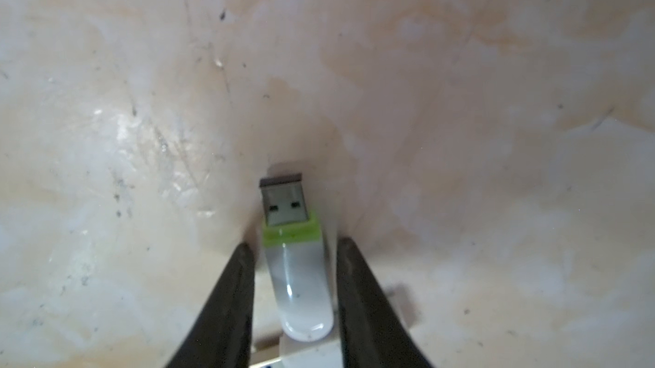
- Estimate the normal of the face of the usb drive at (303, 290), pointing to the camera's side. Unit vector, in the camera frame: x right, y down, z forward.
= (0.18, 0.58, -0.80)
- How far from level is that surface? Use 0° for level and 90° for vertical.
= 4 degrees
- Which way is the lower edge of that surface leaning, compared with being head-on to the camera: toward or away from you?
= Away
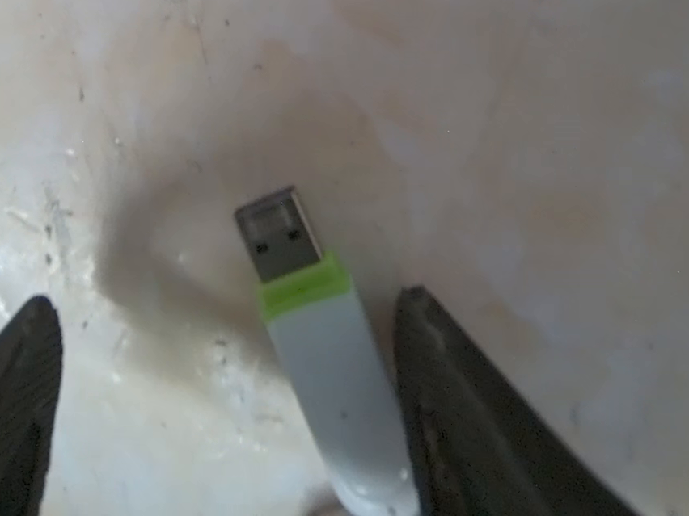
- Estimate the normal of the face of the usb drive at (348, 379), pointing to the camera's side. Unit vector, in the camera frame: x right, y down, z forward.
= (-0.01, 0.30, -0.96)
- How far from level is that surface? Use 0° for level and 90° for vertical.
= 8 degrees
